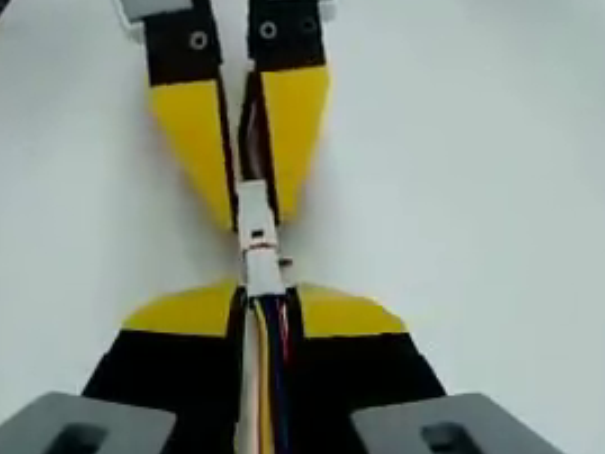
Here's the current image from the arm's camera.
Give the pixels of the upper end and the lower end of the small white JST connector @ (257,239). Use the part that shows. (250,180) and (265,297)
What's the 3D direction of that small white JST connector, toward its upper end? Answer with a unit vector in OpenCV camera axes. x=-0.16, y=-0.72, z=0.68
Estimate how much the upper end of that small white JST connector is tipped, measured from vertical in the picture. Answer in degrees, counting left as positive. 7
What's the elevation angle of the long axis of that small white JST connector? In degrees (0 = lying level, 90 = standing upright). 9°
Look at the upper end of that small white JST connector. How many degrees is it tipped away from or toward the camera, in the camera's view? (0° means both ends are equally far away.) away by 43°
